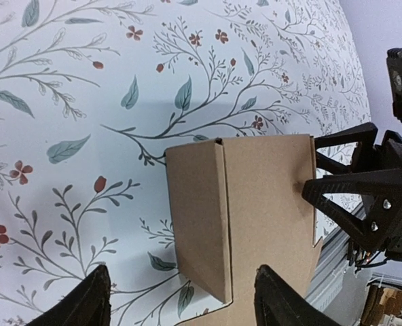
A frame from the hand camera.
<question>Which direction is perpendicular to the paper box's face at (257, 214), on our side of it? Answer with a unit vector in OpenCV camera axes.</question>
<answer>(0.57, -0.03, -0.82)</answer>
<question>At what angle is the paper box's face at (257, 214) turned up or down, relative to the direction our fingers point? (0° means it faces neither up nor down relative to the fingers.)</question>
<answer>Up by 27 deg.</answer>
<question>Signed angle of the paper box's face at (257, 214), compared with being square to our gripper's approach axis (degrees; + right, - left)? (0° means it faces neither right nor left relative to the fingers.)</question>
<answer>33</answer>
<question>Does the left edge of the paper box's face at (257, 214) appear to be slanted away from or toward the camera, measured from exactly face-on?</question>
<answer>Toward.</answer>
